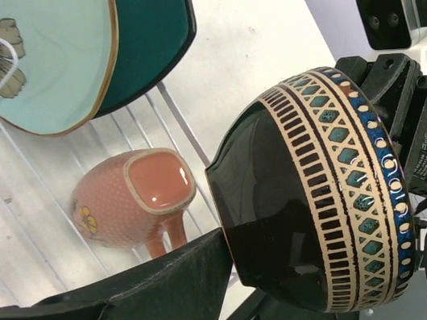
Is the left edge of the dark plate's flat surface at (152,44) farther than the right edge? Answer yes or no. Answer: Yes
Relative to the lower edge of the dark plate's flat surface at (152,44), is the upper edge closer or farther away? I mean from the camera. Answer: Closer
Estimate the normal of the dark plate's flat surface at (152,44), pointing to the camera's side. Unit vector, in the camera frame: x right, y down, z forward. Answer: [-0.49, 0.39, -0.78]
